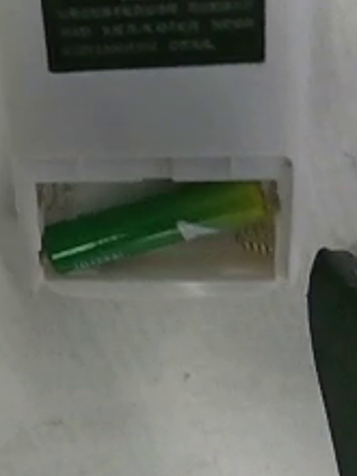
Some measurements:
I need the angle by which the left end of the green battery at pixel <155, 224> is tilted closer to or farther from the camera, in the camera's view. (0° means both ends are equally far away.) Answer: 13 degrees farther
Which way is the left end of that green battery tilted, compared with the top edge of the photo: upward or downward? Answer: down
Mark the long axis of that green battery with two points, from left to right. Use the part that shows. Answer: <43, 253> and <267, 194>
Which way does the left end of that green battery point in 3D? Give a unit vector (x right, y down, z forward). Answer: [-0.95, 0.25, 0.20]
